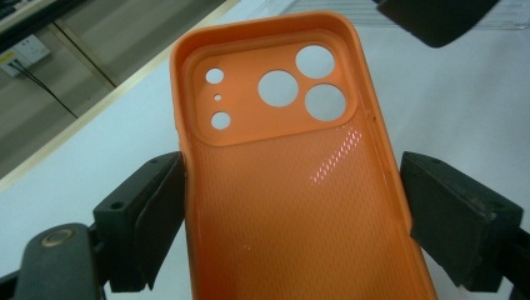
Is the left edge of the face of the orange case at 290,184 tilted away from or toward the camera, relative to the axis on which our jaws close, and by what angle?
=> 2 degrees away from the camera.
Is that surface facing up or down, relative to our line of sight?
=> Up.
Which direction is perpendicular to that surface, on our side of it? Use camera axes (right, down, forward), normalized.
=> (-0.03, -0.26, -0.96)
